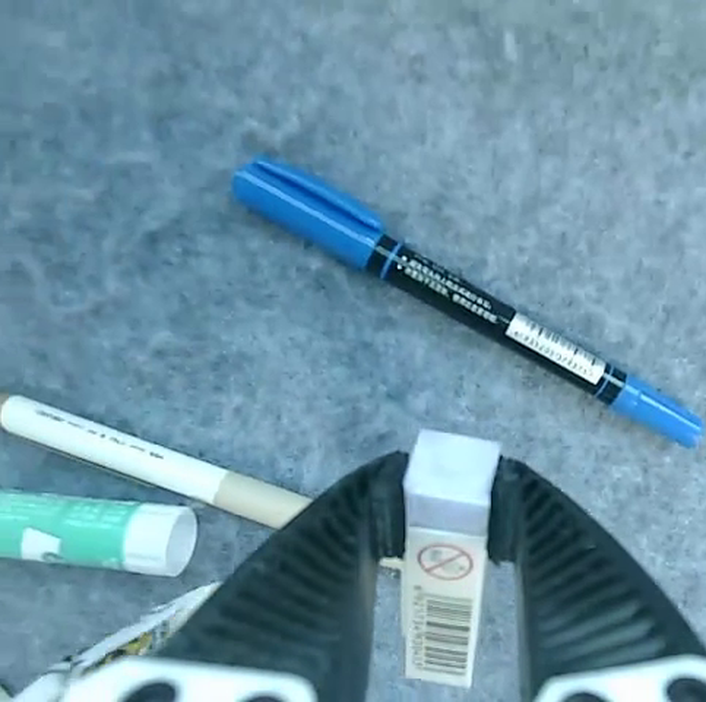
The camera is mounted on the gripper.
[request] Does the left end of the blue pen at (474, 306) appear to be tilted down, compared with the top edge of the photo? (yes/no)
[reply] no
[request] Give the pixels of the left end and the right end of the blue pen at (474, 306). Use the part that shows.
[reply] (236, 170) and (701, 436)
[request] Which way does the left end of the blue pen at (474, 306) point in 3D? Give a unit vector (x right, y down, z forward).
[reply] [-0.86, -0.49, 0.11]
